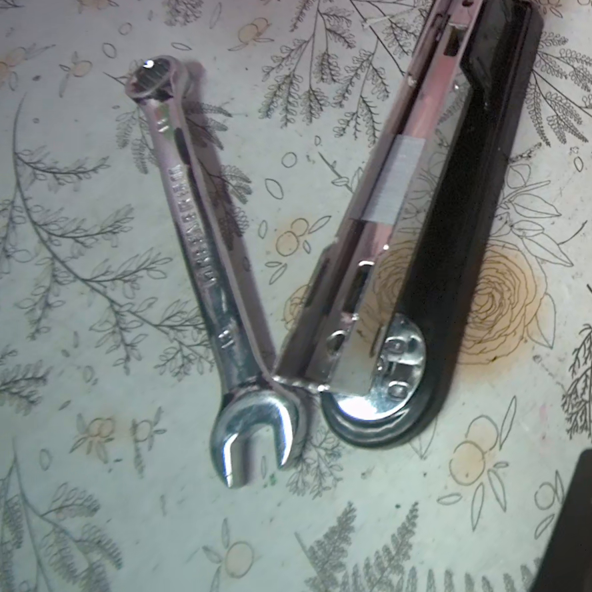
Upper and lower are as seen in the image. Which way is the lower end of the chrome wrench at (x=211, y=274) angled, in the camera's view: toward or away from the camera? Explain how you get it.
Ends: lower (x=271, y=474); upper (x=146, y=56)
Axis, upper to lower (right, down, forward): x=0.29, y=0.83, z=-0.48
Result: toward

